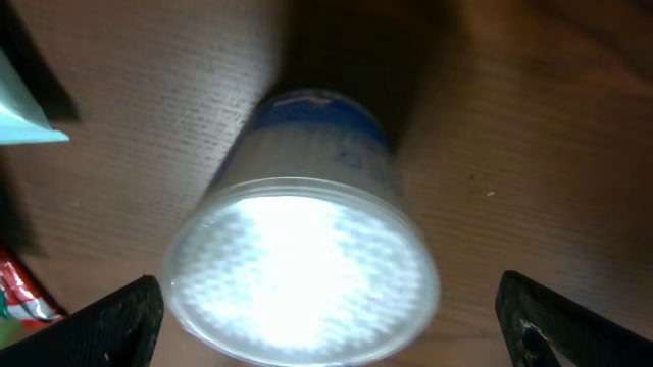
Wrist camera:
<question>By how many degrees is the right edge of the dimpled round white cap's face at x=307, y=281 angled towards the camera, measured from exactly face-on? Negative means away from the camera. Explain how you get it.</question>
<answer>Normal (right, down, forward): [-0.02, 0.43, -0.90]
Result: 5</answer>
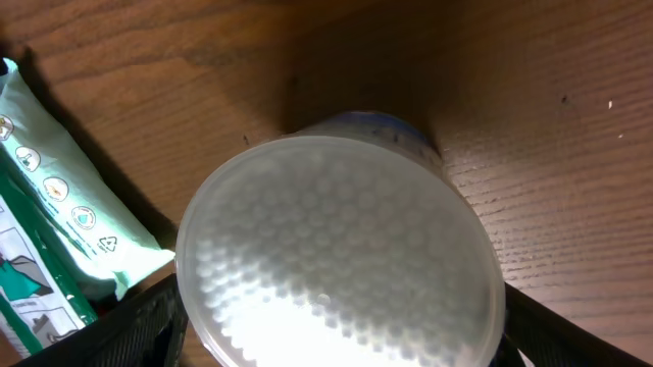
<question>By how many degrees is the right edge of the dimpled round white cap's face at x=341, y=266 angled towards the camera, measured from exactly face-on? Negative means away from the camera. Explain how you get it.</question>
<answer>Normal (right, down, forward): [-0.16, 0.14, -0.98]
Result: 8</answer>
